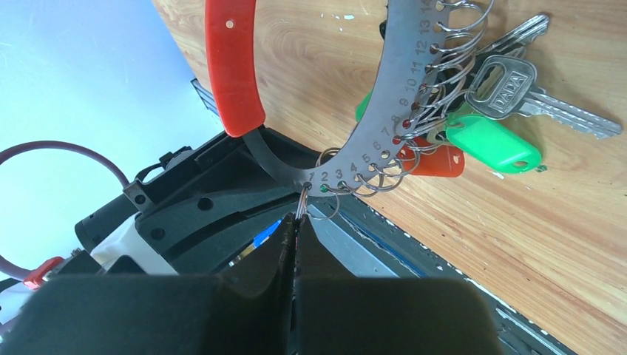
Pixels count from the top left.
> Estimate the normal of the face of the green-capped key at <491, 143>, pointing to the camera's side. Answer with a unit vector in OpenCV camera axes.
(-0.31, 0.75, -0.58)
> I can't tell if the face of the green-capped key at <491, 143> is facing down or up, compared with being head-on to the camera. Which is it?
Down
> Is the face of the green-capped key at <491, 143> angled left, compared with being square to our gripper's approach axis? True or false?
True
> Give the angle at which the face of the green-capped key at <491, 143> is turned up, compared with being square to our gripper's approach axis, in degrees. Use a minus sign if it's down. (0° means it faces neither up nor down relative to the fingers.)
-2
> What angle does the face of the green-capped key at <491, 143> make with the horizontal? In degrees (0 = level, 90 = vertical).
32 degrees
